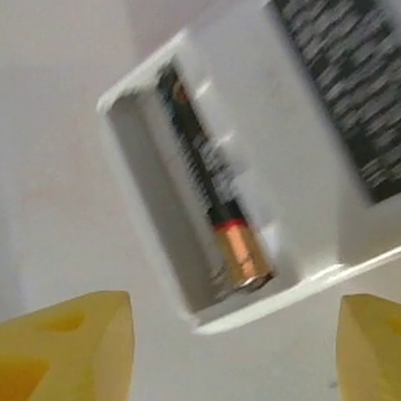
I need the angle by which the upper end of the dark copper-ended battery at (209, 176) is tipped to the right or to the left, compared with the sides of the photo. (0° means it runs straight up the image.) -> left by 23°
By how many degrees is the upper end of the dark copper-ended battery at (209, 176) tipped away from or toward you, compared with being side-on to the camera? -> away by 9°
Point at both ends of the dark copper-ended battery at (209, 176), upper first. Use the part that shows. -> (164, 67) and (257, 289)
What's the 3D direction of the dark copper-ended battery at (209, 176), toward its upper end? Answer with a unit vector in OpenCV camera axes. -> x=-0.38, y=-0.92, z=0.12
